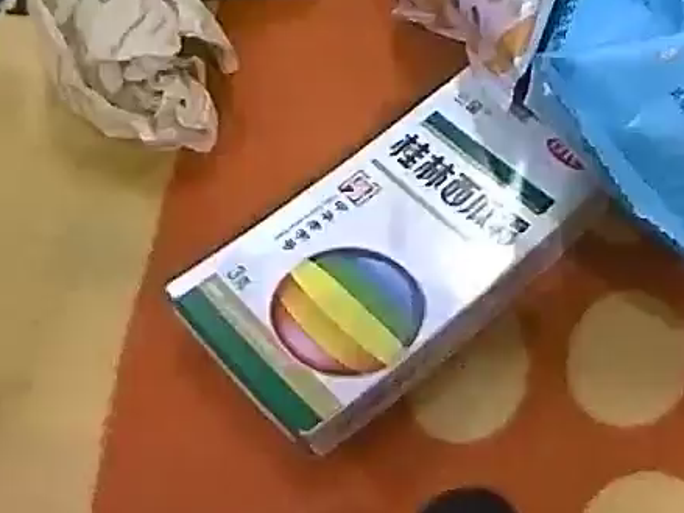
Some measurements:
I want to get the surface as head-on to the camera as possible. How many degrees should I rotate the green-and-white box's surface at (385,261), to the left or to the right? turn it 3° to the right
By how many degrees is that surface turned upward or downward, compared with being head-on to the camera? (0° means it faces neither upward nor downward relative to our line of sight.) 22° upward
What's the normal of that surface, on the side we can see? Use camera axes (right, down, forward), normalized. (-0.09, -0.38, -0.92)
